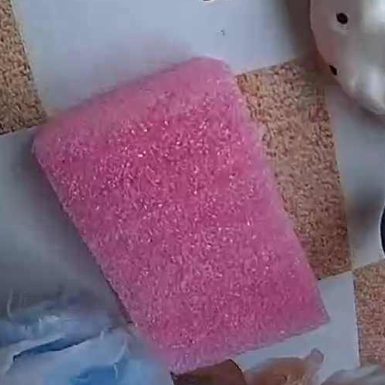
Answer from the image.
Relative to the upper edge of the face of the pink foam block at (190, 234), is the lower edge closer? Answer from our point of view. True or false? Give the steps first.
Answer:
Normal (right, down, forward): (0.03, 0.45, -0.89)
Result: False.
